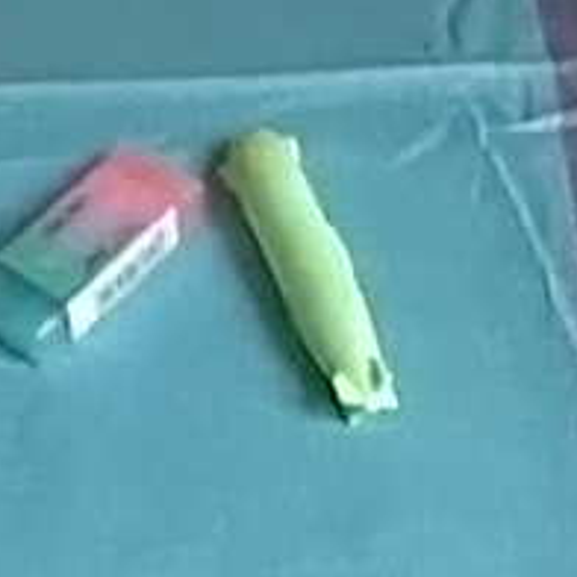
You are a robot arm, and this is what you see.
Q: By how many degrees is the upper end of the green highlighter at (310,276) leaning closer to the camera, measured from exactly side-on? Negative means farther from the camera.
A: -36
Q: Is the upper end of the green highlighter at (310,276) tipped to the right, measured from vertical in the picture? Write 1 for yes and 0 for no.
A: 0
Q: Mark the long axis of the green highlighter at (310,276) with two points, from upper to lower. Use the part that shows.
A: (245,131) and (373,422)
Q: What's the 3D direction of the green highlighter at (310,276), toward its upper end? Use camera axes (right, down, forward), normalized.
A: x=-0.32, y=-0.75, z=0.58
